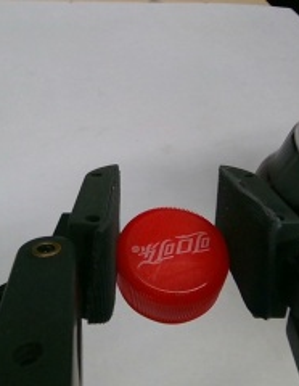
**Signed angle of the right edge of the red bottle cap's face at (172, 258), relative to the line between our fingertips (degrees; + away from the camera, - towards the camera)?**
3

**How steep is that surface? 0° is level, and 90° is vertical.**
18 degrees

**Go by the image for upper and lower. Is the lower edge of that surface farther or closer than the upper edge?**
closer

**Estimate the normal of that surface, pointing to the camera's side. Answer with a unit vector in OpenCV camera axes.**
(0.06, -0.66, -0.74)

